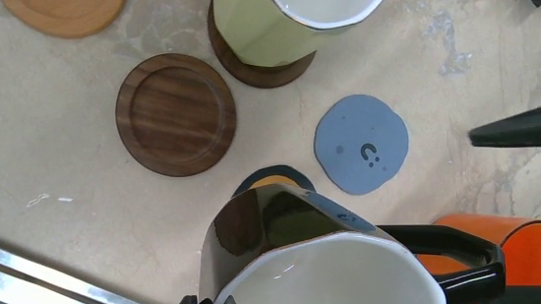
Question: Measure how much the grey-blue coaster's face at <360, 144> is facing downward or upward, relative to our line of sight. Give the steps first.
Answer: Normal (right, down, forward): x=0.34, y=-0.05, z=-0.94
Result: 4° up

